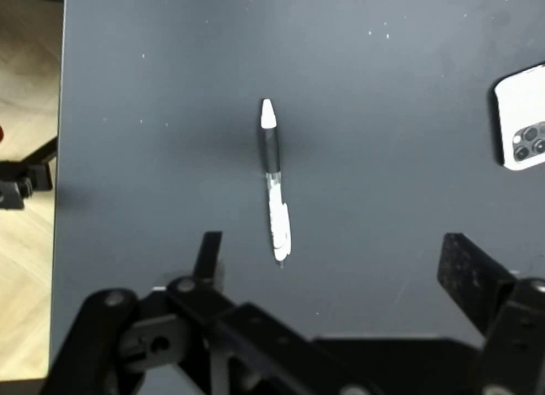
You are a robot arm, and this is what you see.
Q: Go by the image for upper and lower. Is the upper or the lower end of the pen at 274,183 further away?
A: the lower end
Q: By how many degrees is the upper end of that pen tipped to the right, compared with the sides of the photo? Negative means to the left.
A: -6
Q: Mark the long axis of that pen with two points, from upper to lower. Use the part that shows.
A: 265,99 and 283,266
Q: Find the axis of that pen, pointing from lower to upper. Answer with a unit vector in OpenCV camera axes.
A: x=-0.10, y=-0.92, z=-0.39
